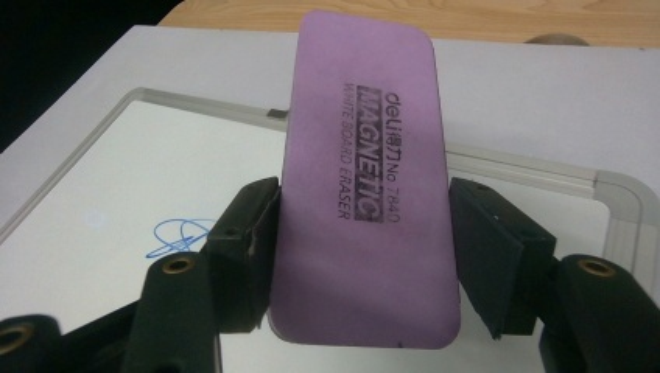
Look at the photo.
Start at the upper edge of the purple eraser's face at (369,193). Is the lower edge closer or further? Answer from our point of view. Closer
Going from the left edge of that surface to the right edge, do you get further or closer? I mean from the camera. Further
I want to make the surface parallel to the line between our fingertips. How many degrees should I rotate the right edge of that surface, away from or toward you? Turn it 5 degrees toward me
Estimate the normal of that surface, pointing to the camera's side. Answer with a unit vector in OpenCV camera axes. [0.09, -0.33, -0.94]
